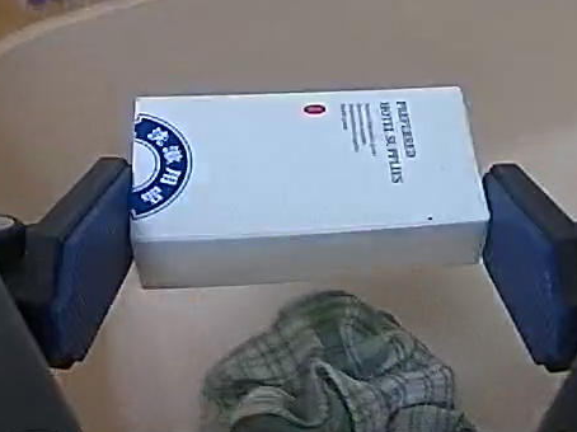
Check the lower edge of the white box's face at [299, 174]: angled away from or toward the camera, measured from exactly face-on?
Toward.
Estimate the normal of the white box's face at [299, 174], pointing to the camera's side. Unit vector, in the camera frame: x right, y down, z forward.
[-0.01, -0.53, -0.85]
